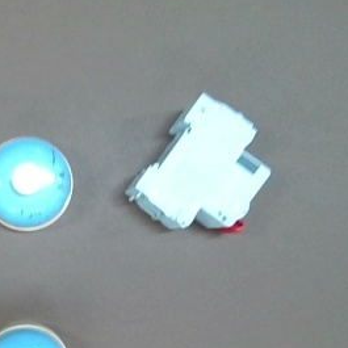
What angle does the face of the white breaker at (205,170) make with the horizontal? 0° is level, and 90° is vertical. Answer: 0°
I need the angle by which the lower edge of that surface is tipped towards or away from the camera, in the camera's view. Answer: 8° towards
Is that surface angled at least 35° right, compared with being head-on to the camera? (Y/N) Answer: N
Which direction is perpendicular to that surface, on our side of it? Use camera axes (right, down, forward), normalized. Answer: (0.27, -0.13, -0.95)
